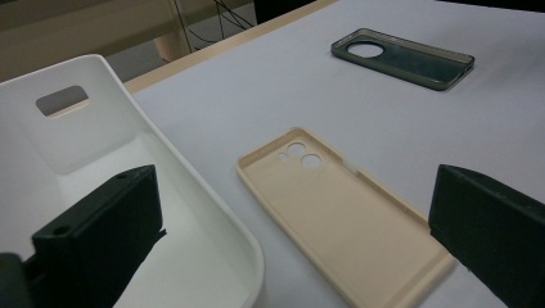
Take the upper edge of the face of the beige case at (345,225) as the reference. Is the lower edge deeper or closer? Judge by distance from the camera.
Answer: closer
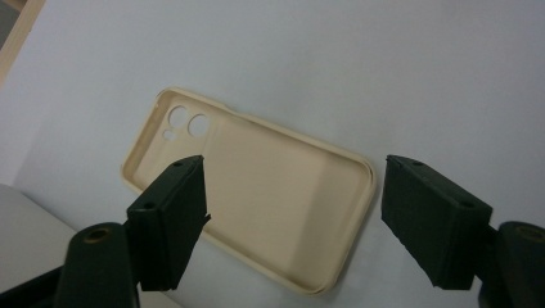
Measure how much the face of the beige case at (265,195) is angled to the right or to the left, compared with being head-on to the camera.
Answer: 20° left
